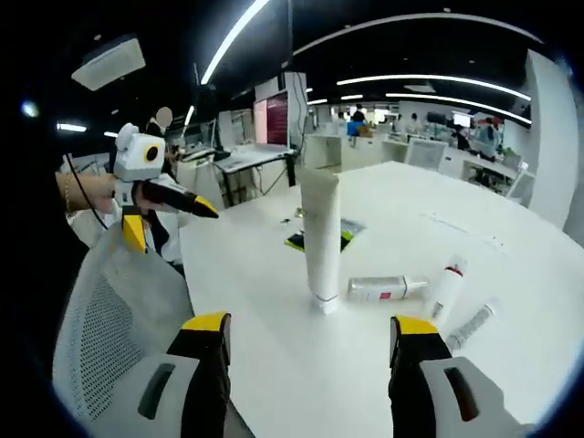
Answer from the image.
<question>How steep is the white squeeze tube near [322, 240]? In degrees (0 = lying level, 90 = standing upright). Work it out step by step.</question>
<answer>Ends: upper [317, 167]; lower [324, 313]
Axis, lower to upper (right, down, forward): (-0.12, -0.90, -0.42)
Up: (-0.11, -0.88, -0.45)
Result: 88°</answer>
